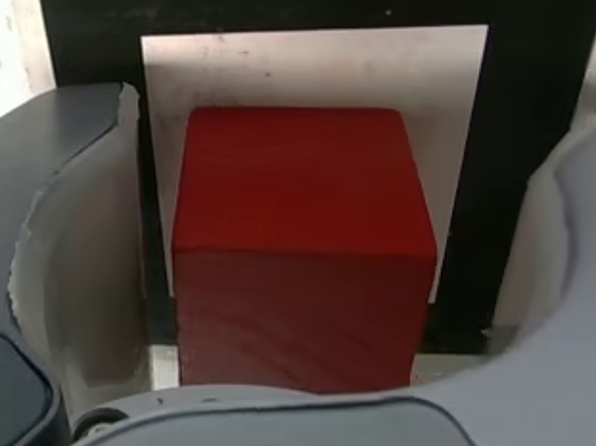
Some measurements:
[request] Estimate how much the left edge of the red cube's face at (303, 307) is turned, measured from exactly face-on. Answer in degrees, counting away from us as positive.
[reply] -1
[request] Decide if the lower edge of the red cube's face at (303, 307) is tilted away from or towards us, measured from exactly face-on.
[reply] Away
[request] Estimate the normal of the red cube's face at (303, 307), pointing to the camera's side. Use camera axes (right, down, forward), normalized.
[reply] x=0.02, y=0.61, z=-0.79
